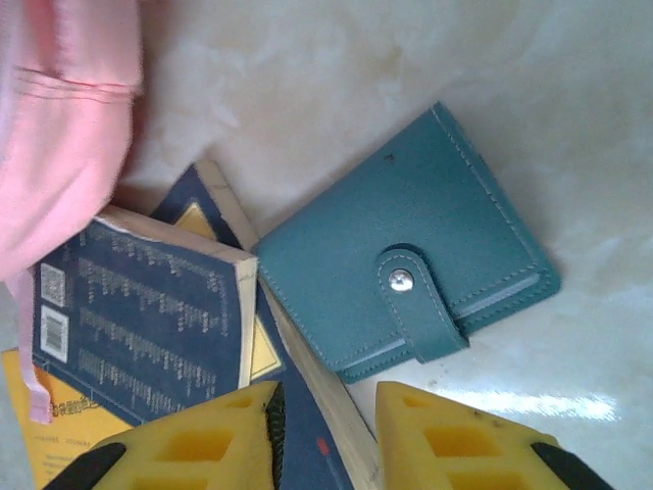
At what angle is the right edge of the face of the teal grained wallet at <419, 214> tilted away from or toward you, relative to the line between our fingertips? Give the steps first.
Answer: Normal (right, down, forward): [-0.46, 0.19, -0.87]
Line between the fingertips: [1.00, 0.00, 0.00]
Result: toward me by 28°
